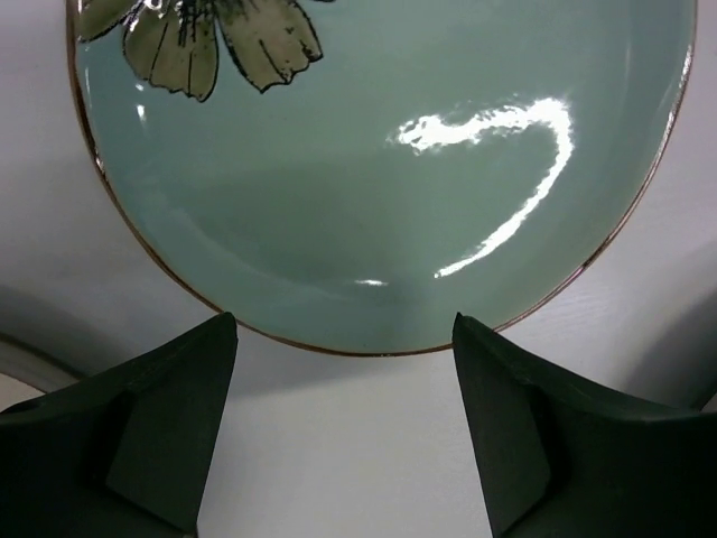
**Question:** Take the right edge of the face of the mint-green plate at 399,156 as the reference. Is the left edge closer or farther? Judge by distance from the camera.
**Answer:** closer

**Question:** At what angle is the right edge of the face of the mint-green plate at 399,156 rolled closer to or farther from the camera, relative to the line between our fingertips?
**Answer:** 5 degrees farther from the camera

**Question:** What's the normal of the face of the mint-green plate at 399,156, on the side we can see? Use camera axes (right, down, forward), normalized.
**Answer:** x=0.09, y=0.34, z=-0.94

